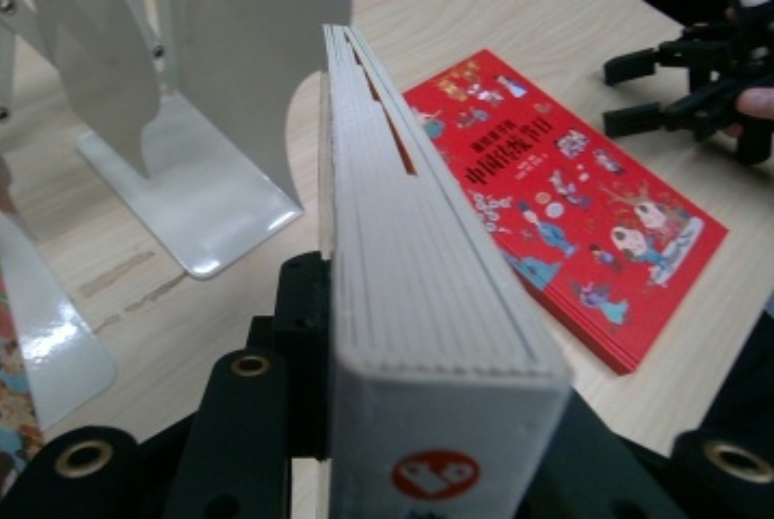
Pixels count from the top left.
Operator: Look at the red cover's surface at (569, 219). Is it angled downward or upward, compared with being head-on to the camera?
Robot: upward
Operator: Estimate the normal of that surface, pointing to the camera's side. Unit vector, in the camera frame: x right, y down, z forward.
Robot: [0.29, -0.50, -0.82]
